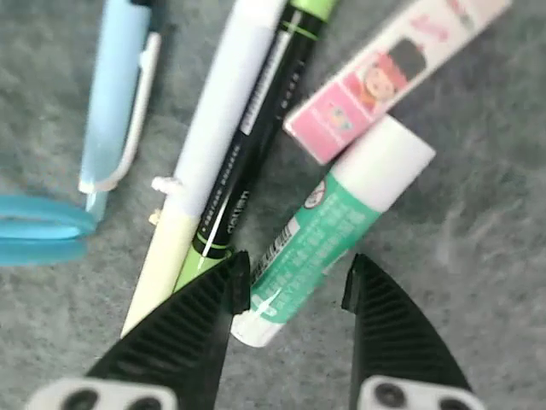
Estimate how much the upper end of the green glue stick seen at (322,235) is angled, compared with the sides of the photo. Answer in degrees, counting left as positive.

-39

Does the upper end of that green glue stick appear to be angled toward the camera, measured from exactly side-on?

Yes

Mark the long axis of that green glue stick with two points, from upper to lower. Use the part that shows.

(409,130) and (237,339)

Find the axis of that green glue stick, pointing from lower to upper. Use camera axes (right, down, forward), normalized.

[0.57, -0.76, -0.31]

